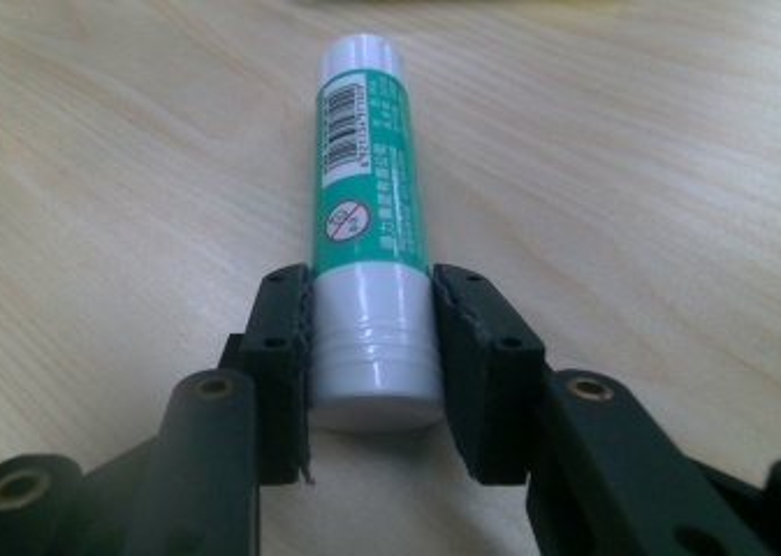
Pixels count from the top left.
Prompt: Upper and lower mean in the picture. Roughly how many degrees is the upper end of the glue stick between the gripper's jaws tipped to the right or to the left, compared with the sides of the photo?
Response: 3 degrees to the left.

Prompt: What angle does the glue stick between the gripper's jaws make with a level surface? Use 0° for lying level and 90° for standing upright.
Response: 0 degrees.

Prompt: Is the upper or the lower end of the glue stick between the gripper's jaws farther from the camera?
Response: The upper end.

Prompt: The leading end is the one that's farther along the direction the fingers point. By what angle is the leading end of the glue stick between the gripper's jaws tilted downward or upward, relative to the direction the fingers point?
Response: 42 degrees upward.

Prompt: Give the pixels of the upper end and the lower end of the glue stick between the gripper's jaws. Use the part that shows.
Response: 356,35 and 378,431

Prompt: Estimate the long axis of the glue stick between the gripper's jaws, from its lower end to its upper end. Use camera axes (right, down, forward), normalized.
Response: [-0.07, -0.87, 0.50]

